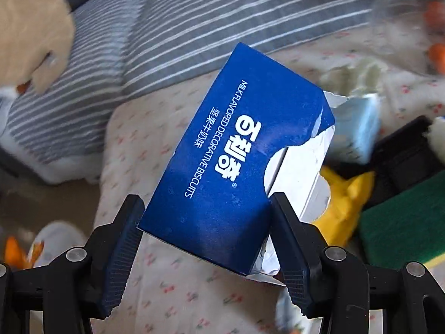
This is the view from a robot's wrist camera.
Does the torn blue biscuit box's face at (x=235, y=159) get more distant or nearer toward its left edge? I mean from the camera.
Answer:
nearer
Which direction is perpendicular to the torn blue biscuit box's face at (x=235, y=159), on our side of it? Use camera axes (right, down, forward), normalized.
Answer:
[0.23, -0.02, -0.97]
